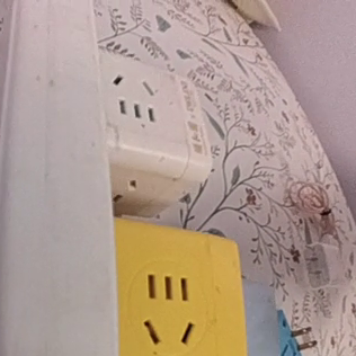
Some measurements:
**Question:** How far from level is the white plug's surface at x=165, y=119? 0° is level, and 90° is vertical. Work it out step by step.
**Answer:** Normal (right, down, forward): x=0.57, y=-0.45, z=-0.69
Up: x=0.70, y=-0.42, z=-0.58
Result: 10 degrees

